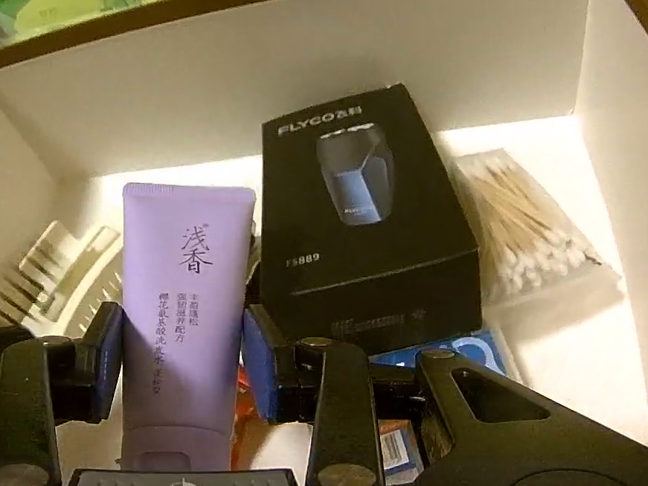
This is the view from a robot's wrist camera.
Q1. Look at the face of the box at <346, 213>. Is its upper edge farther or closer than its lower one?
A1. farther

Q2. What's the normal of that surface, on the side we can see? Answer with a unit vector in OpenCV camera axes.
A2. x=-0.22, y=-0.69, z=-0.69

